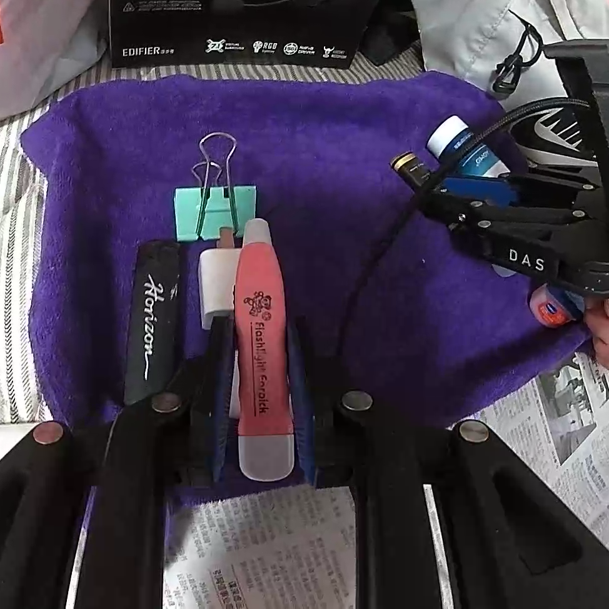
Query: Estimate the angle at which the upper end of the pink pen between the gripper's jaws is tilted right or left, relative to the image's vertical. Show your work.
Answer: Ends: upper (x=256, y=219); lower (x=267, y=481)
Result: 3° left
